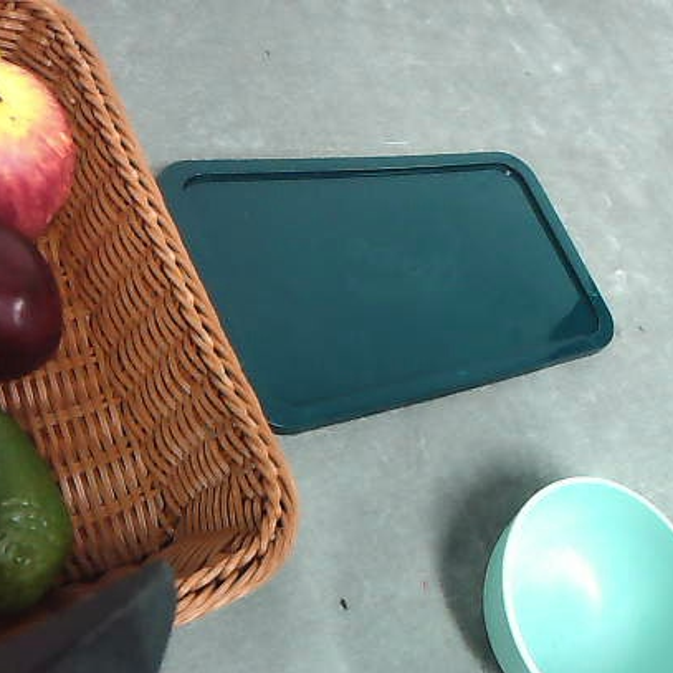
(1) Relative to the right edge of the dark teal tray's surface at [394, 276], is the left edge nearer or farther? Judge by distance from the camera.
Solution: Nearer.
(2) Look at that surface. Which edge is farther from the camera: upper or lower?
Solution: Upper.
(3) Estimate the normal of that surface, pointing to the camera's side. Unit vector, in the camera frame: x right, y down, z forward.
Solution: (0.32, -0.50, -0.80)
